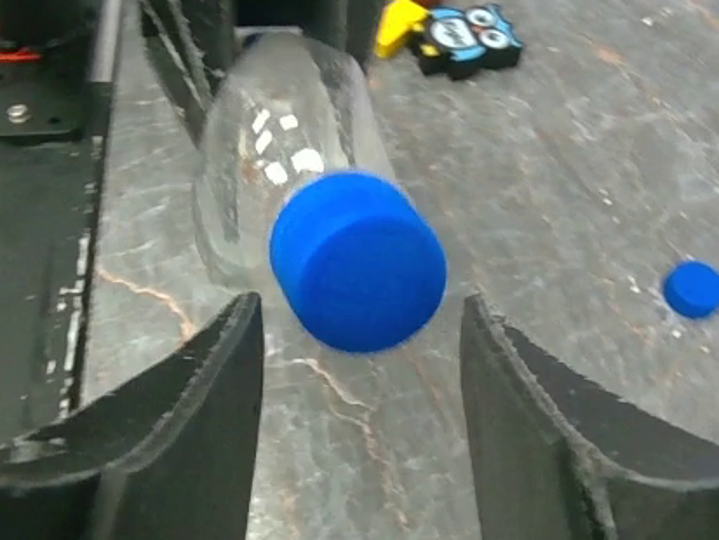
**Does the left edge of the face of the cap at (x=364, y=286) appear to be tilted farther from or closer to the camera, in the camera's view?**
Closer

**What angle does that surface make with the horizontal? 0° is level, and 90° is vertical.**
56°

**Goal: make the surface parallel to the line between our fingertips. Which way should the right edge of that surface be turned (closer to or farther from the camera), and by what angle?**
Turn it 16° closer to the camera

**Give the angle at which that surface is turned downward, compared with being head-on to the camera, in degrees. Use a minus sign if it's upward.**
23

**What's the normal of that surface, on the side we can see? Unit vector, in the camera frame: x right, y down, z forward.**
(0.26, 0.36, -0.90)

